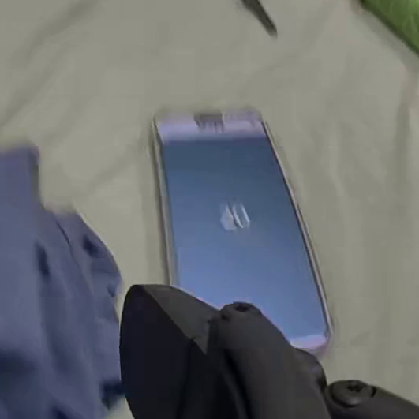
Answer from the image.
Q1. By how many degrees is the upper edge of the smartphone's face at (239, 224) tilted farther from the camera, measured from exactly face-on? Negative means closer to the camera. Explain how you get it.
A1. Normal (right, down, forward): (0.20, -0.60, -0.77)
Result: 37

